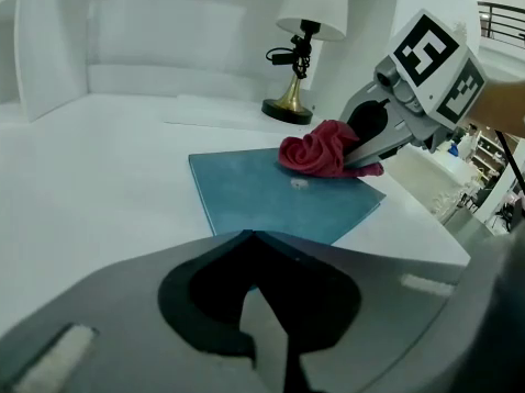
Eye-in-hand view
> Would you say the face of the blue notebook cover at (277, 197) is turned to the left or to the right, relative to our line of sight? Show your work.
Normal (right, down, forward): (0.24, -0.70, -0.67)
Result: Right.
